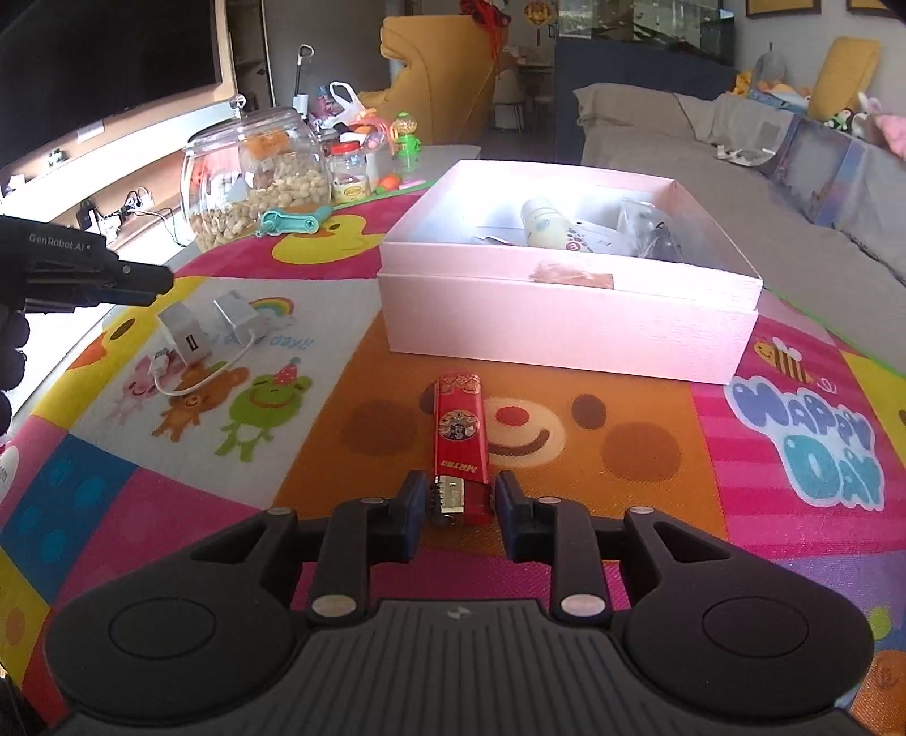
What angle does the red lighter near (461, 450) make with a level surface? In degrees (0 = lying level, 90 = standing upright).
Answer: 2 degrees
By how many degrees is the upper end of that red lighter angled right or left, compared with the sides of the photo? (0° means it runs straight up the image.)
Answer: left by 3 degrees
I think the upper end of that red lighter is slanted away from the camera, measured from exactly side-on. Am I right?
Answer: yes
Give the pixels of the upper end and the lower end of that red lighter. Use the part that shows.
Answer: (457, 373) and (464, 526)
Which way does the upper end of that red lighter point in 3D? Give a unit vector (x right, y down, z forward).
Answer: x=-0.02, y=-0.67, z=0.74
